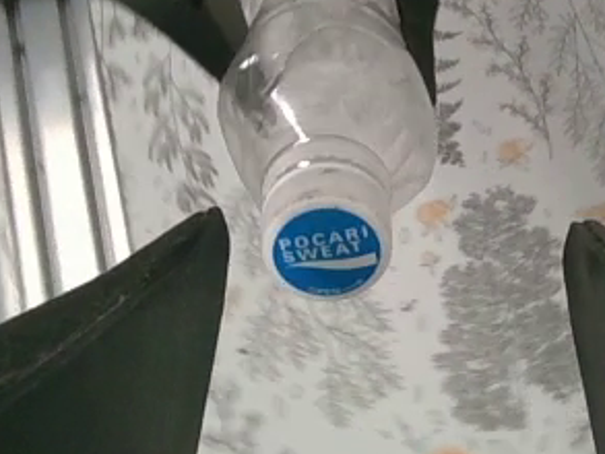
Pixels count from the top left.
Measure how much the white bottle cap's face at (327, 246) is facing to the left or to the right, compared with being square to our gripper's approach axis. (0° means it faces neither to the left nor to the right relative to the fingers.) To the right by 6°.
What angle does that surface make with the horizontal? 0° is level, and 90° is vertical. 41°.
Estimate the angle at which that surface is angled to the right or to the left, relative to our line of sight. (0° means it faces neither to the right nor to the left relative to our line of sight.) 0°.
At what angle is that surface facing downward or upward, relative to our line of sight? Downward by 32°.
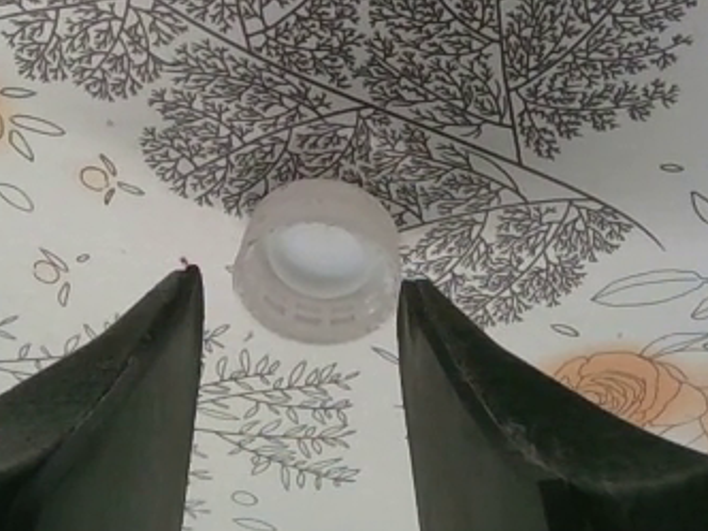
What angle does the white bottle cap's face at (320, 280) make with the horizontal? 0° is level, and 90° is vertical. 12°.
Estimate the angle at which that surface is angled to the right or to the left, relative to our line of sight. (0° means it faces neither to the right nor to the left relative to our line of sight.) To the left by 2°.
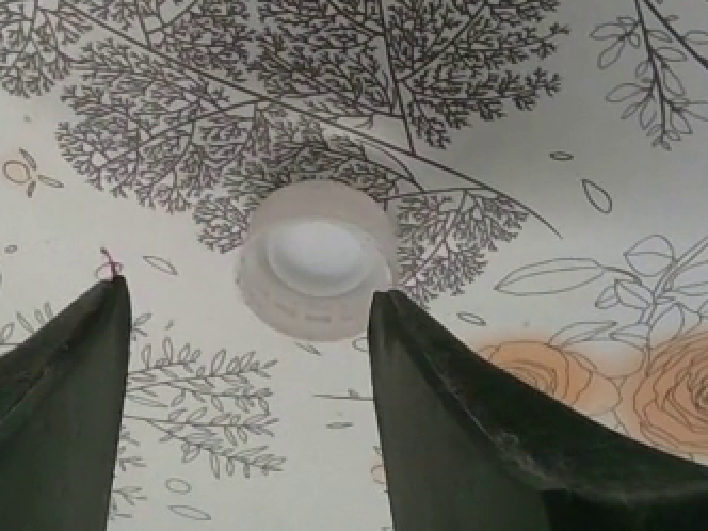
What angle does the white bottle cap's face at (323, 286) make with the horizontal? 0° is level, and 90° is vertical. 7°.
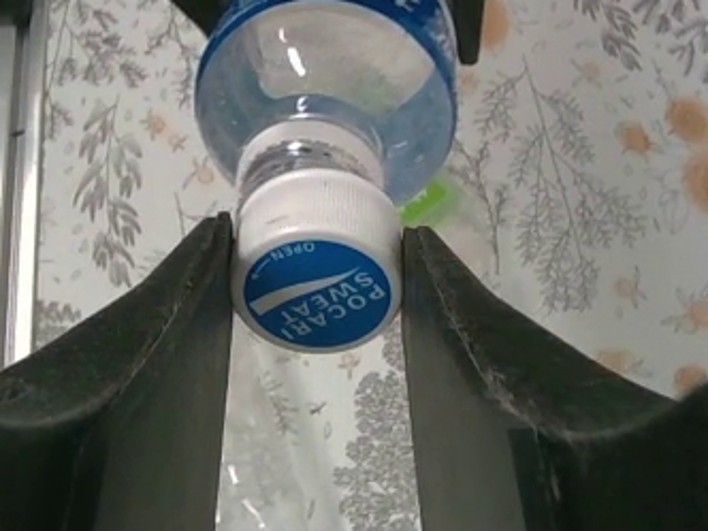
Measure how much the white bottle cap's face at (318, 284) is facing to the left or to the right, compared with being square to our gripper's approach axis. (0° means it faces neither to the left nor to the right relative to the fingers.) To the right by 1°.
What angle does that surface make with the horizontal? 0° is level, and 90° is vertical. 56°.
